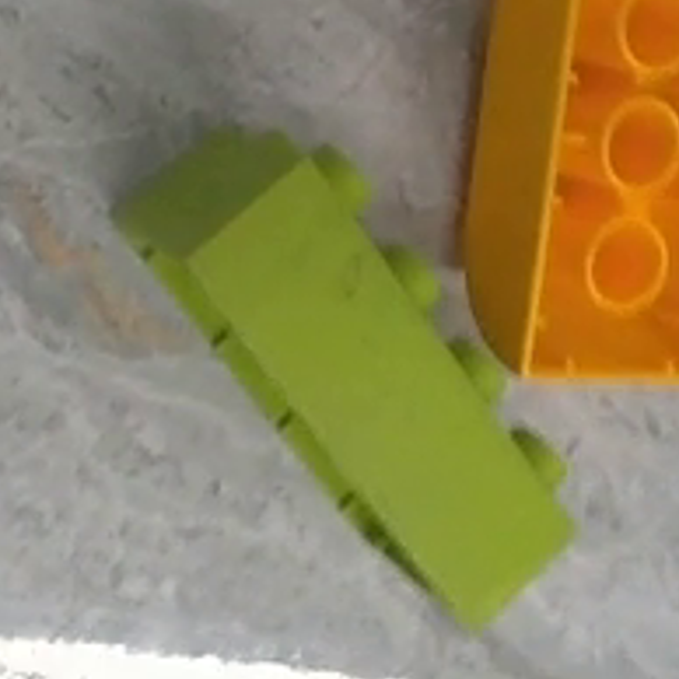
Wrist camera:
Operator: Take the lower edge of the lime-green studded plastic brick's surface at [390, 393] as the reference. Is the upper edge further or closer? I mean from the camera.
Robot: closer
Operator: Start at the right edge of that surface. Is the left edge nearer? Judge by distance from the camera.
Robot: yes
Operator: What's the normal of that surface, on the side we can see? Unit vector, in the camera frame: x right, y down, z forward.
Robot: (0.38, 0.26, -0.89)
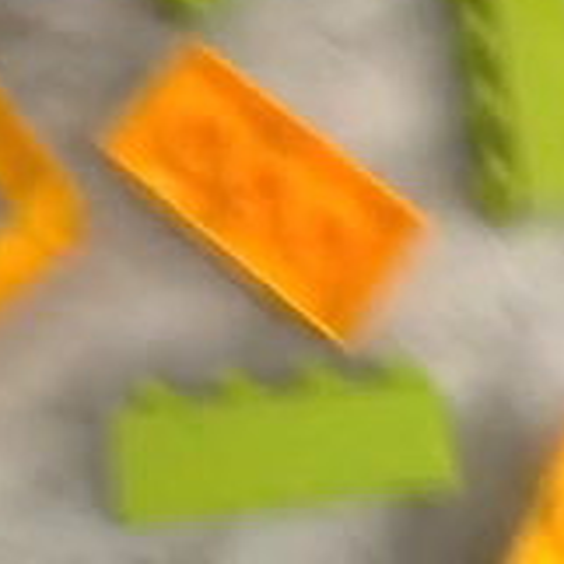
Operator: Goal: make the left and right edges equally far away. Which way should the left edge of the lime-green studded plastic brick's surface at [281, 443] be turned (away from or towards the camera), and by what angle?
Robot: turn it away from the camera by 4 degrees
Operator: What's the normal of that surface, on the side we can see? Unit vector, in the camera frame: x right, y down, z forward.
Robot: (0.07, -0.13, -0.99)
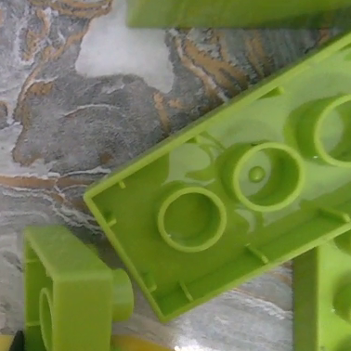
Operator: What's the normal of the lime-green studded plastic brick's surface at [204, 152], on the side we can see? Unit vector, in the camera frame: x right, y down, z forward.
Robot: (0.27, 0.13, -0.95)
